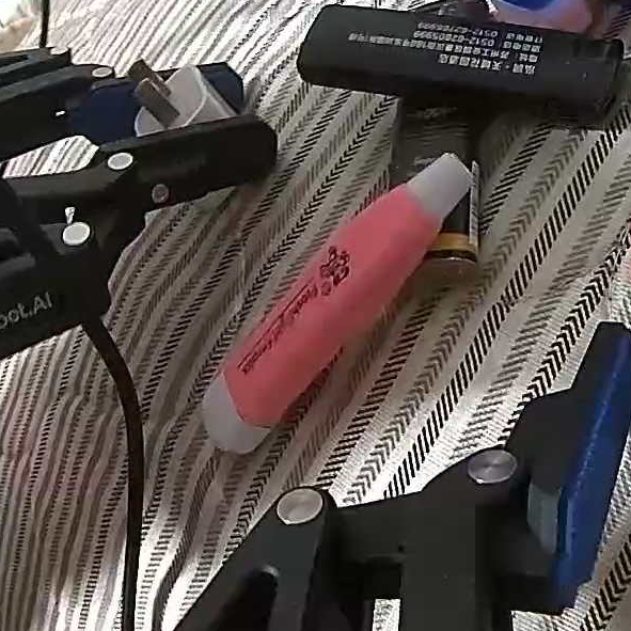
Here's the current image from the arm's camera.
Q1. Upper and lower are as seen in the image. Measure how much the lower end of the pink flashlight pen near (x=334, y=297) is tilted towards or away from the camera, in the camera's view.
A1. 23 deg away

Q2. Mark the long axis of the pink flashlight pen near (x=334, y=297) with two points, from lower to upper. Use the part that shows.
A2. (x=214, y=442) and (x=467, y=159)

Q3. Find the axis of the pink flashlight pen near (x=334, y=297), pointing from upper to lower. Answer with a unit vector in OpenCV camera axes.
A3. [-0.64, 0.66, 0.40]

